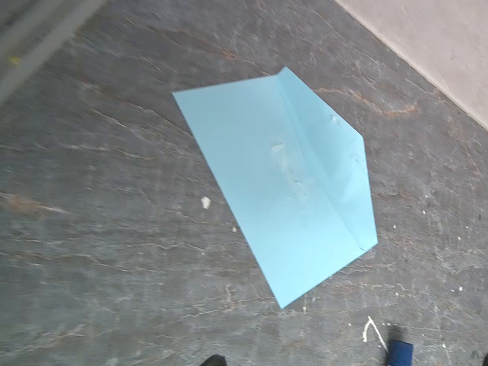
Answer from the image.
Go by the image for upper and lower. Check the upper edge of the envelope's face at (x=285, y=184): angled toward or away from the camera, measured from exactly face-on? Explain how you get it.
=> Normal (right, down, forward): x=0.07, y=-0.34, z=-0.94
Result: Away
